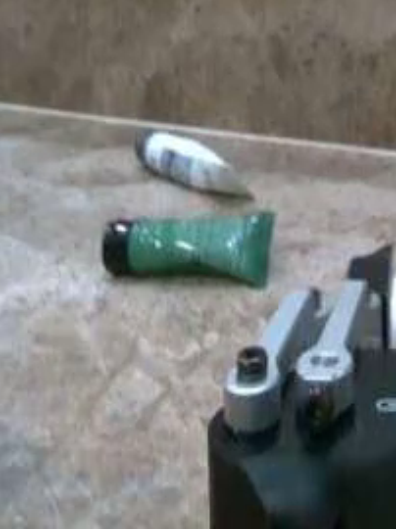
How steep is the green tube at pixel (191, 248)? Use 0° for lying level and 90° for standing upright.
16°
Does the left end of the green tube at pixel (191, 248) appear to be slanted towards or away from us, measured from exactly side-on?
away from us
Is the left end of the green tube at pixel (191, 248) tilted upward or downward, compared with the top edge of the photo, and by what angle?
0°
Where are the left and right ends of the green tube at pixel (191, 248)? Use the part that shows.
(103, 249) and (272, 248)
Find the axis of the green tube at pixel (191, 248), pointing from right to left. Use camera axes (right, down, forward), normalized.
[-0.96, -0.02, 0.29]
